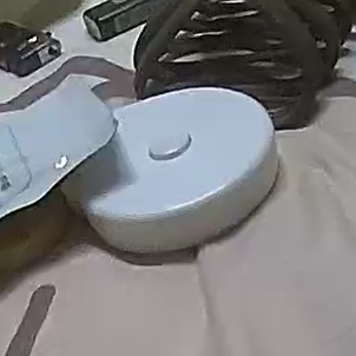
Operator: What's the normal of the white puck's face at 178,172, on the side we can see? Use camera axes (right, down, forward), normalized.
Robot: [-0.22, -0.69, -0.69]
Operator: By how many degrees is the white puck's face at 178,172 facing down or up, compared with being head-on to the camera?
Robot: Up by 45°.
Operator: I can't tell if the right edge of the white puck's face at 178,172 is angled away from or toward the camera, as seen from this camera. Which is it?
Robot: Toward the camera.
